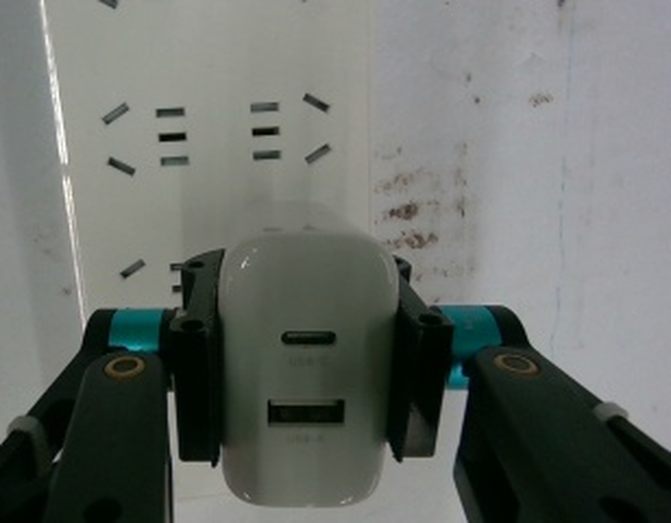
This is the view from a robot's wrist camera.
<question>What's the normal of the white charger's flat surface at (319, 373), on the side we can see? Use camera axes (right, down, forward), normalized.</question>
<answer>x=0.21, y=0.21, z=-0.95</answer>
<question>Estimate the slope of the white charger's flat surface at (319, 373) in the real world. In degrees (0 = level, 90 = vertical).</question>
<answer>4°</answer>
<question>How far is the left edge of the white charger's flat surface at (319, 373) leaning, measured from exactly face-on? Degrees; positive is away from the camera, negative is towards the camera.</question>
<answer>-11</answer>
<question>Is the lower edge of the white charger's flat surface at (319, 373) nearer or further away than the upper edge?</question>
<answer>Further away</answer>
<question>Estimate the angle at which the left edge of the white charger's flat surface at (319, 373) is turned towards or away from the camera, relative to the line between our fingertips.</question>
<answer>1° towards</answer>
